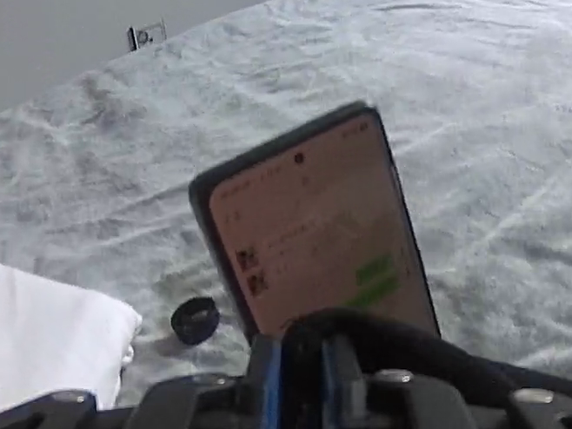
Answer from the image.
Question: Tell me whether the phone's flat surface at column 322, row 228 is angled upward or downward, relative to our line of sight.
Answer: Downward.

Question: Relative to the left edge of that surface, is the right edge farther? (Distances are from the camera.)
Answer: Yes.

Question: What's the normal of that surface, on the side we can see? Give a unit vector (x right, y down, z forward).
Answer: (0.48, 0.15, -0.86)

